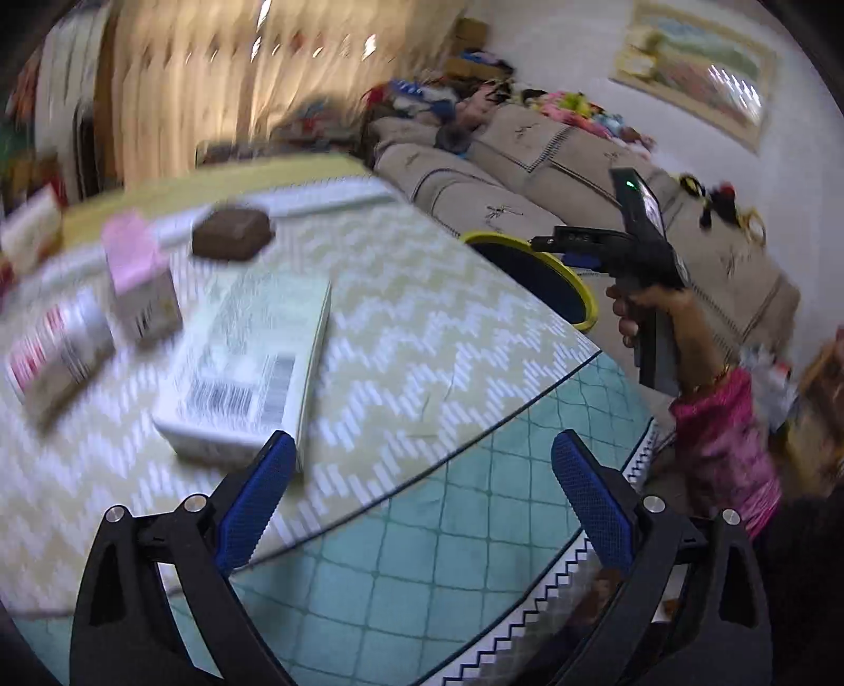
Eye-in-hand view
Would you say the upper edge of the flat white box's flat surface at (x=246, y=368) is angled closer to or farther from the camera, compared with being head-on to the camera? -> Farther.
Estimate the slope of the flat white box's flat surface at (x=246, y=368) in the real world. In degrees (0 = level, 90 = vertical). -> 4°.
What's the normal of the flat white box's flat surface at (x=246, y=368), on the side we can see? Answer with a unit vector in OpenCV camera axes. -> [0.18, -0.68, -0.71]
